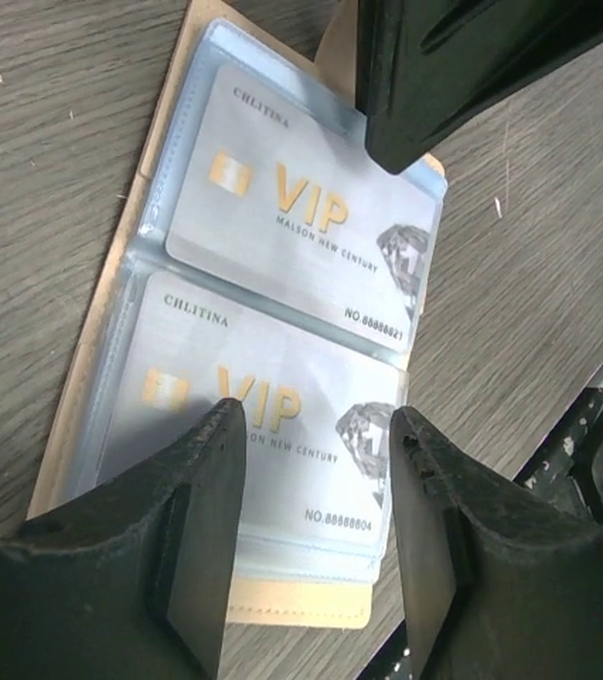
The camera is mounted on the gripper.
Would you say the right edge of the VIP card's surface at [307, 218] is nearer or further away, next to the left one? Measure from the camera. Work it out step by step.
Normal (right, down, forward): (0.57, -0.06, -0.82)
Result: Further away.
